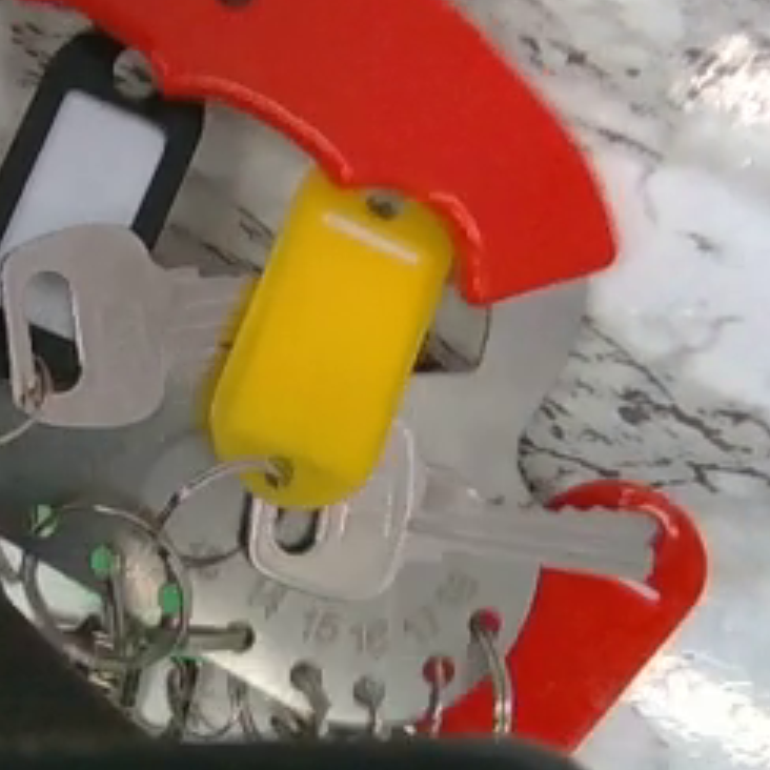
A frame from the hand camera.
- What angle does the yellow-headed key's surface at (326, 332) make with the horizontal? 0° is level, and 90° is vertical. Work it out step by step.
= Normal (right, down, forward): [0.30, -0.04, -0.95]
Up: [-0.08, 0.23, -0.97]
Result: 27 deg.
